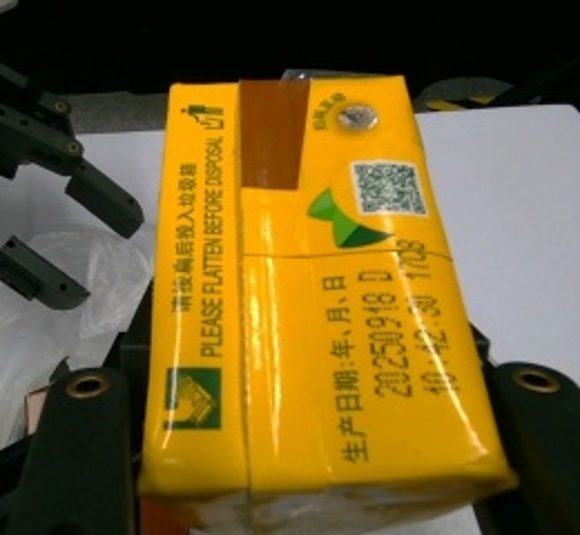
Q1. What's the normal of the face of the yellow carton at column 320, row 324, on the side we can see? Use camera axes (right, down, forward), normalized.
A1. (0.03, -0.48, -0.88)

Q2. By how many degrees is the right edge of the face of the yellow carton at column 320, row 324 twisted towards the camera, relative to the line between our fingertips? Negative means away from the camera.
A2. 4

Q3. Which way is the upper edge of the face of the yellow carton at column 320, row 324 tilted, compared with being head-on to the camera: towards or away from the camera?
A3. away

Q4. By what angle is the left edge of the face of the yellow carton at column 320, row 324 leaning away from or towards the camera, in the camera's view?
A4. 5° towards

